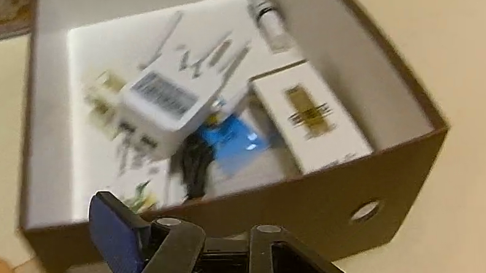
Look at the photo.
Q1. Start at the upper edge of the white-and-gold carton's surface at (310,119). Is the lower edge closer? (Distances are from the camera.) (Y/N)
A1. Y

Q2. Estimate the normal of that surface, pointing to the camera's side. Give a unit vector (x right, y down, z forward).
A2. x=0.04, y=-0.65, z=-0.76

